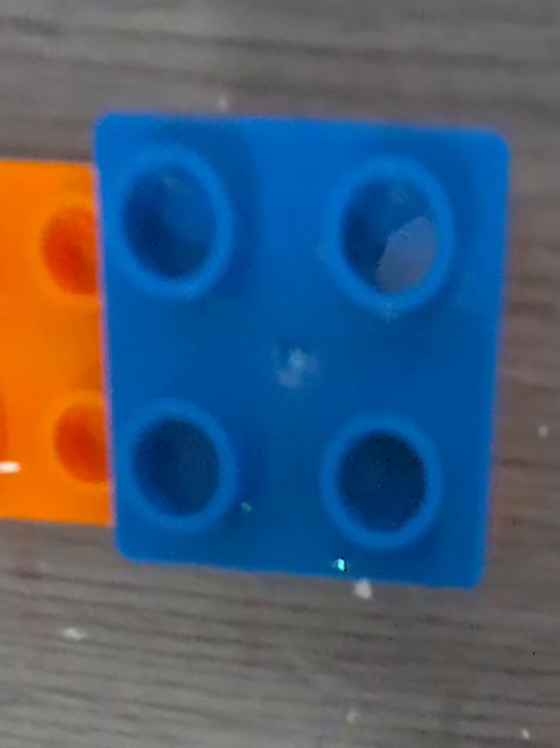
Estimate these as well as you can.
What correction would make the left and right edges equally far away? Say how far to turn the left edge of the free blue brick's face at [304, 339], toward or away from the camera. Turn it toward the camera by 21°
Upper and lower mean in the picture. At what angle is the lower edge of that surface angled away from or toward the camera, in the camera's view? Toward by 5°
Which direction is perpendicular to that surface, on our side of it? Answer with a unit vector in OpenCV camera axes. [-0.37, -0.05, -0.93]
